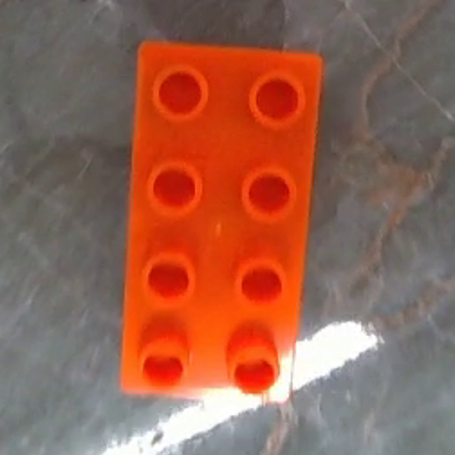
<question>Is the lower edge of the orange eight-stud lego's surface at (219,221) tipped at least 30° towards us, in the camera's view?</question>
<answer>No.</answer>
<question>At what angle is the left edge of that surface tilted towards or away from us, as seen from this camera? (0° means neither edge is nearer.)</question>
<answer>0°.</answer>
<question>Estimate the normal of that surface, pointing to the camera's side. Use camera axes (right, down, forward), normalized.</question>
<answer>(0.01, 0.28, -0.96)</answer>
